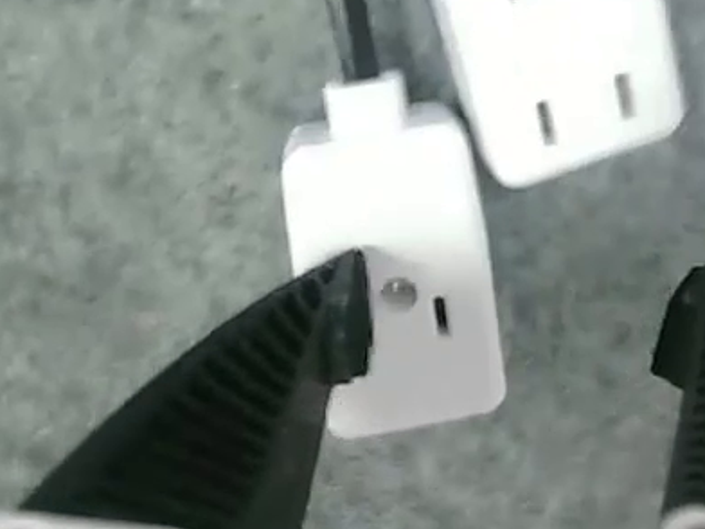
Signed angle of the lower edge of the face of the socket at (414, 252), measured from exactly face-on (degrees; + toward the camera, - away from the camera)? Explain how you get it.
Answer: Normal (right, down, forward): [0.00, 0.34, -0.94]
Result: -19
